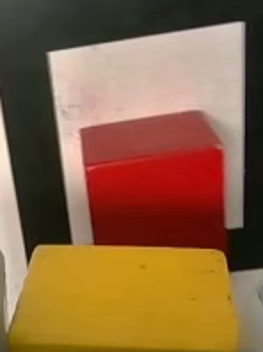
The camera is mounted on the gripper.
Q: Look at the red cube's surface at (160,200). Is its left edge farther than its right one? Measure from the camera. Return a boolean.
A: False
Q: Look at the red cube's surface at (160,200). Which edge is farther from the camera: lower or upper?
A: Lower
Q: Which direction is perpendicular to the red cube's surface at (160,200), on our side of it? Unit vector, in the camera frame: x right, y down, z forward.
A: (0.11, 0.34, -0.93)
